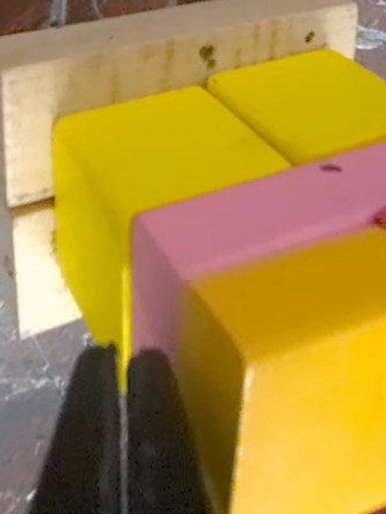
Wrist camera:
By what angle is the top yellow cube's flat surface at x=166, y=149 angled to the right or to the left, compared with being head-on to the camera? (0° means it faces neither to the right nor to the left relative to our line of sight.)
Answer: Left by 2°.
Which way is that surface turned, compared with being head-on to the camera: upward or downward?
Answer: Up.
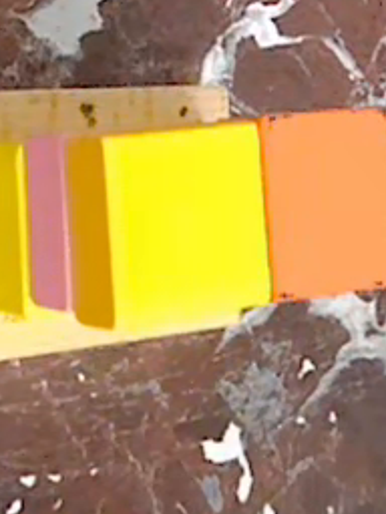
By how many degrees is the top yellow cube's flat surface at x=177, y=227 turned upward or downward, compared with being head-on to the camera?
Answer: Down by 2°.
